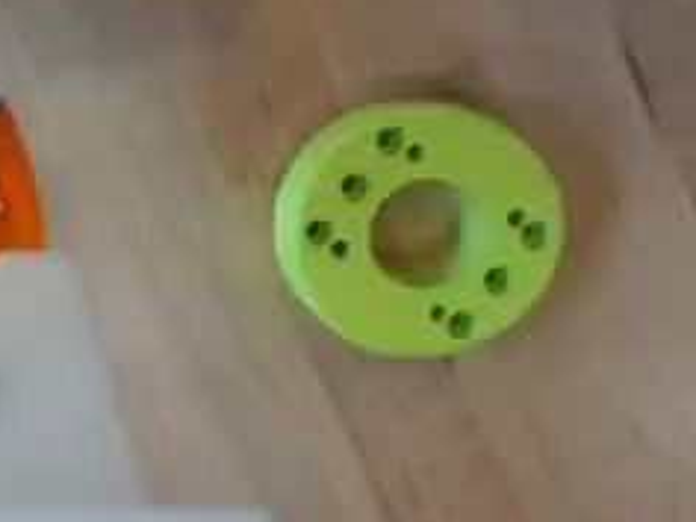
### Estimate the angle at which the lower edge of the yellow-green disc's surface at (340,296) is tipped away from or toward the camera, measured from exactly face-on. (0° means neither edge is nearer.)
Away from the camera by 16°

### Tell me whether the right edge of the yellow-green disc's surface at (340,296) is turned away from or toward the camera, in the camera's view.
Away from the camera

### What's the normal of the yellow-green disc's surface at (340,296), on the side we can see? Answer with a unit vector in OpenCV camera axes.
[0.36, 0.24, -0.90]

